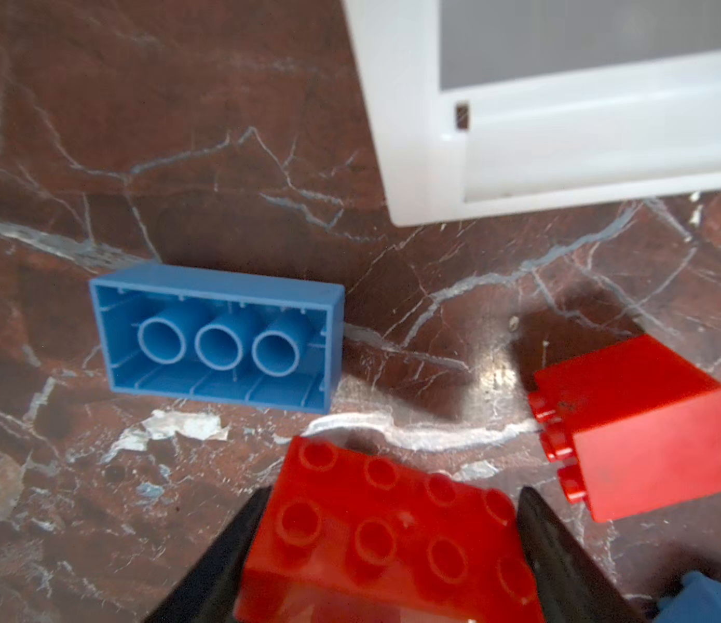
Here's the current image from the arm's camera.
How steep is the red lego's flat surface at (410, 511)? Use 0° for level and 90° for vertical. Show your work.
Normal (right, down, forward): (0.25, -0.81, -0.52)
Up: (-0.13, 0.34, -0.93)
Result: 80°
